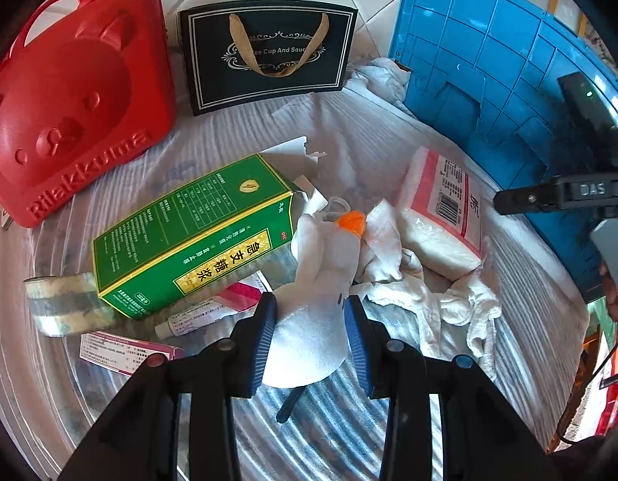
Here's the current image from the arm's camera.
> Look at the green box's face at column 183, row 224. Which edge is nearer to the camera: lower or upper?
Lower.
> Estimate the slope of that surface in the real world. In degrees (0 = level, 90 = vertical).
1°.
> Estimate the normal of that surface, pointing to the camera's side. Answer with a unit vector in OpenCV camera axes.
(0.12, -0.52, -0.84)
